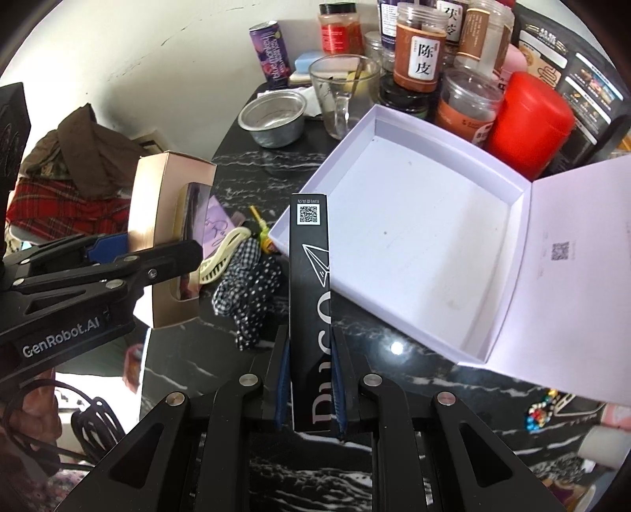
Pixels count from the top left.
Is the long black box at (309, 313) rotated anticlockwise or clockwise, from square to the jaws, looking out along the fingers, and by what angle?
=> 0°
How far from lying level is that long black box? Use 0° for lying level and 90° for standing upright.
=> 7°
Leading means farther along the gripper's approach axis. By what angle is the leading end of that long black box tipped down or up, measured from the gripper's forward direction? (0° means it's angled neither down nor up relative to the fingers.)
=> up by 65°
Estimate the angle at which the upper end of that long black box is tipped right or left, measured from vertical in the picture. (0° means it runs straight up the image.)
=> 0°
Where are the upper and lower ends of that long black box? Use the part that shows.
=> (310, 193) and (310, 431)
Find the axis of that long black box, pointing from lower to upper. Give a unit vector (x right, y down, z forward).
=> [0.00, -0.97, 0.23]
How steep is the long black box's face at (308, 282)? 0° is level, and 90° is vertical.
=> 15°
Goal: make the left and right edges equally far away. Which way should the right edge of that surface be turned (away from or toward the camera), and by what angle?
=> turn it toward the camera by 2°
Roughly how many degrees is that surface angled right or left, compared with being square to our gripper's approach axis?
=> right by 2°
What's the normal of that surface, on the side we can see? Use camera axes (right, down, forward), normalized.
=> [0.06, -0.21, -0.98]
